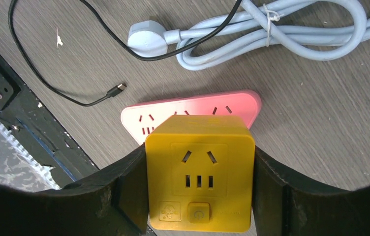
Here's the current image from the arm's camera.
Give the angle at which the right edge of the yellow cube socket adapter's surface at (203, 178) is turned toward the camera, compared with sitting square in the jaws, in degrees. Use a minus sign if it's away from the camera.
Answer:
2
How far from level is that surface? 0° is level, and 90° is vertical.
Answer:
25°
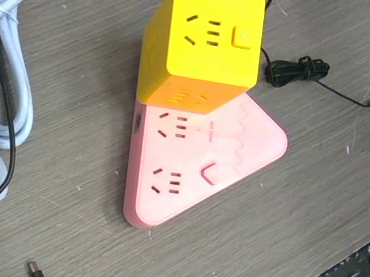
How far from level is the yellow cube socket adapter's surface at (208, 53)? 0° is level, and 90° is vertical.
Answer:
12°
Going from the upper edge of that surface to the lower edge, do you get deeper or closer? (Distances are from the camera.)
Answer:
closer
